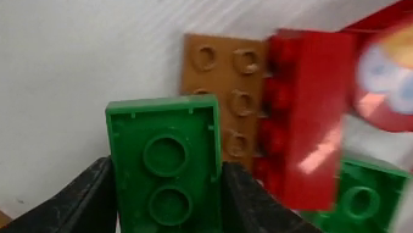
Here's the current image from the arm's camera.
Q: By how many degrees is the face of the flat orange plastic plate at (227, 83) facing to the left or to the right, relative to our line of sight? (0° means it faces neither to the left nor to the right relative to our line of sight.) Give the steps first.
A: Normal (right, down, forward): (0.04, 0.17, -0.98)
Result: to the right by 5°
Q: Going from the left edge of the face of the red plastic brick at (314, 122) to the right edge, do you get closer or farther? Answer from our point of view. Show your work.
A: Normal (right, down, forward): (0.13, 0.21, -0.97)
Result: farther
